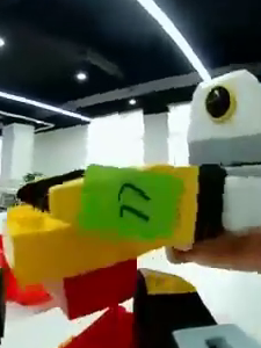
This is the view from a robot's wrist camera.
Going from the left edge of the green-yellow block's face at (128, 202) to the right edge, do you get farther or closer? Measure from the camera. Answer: Farther.
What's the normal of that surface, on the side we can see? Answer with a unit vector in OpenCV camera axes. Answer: x=0.29, y=-0.03, z=-0.96
